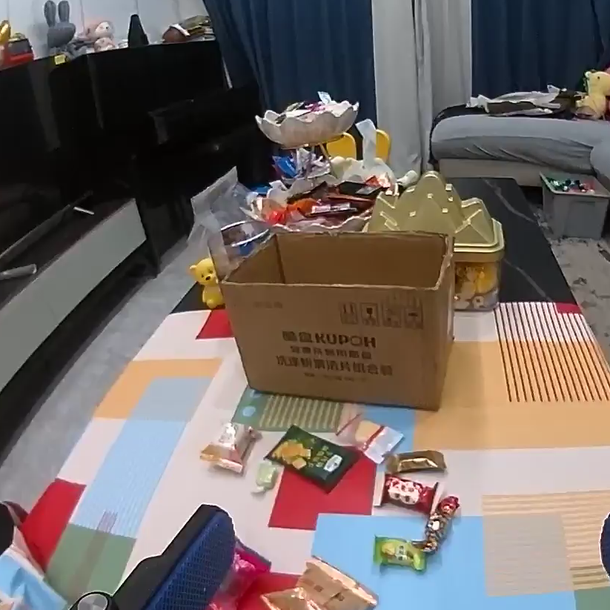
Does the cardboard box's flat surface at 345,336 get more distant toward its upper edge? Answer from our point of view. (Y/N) N
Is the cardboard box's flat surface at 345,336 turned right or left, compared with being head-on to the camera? left
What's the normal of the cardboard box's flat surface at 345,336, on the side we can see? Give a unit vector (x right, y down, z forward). (-0.36, 0.52, -0.77)
